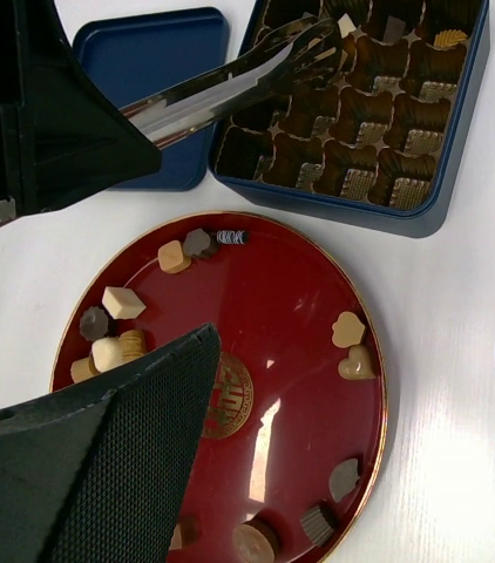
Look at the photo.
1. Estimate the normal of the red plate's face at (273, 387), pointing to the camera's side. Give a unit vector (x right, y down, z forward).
(-0.50, -0.16, -0.85)
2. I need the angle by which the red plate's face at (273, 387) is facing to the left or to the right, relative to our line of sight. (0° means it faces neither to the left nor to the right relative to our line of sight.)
To the left by 27 degrees
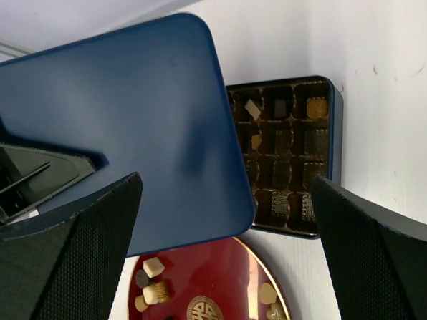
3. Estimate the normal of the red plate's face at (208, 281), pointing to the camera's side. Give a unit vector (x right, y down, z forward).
(-0.58, -0.06, -0.81)
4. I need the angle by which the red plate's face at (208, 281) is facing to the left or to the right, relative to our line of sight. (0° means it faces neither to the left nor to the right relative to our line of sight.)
To the left by 38 degrees
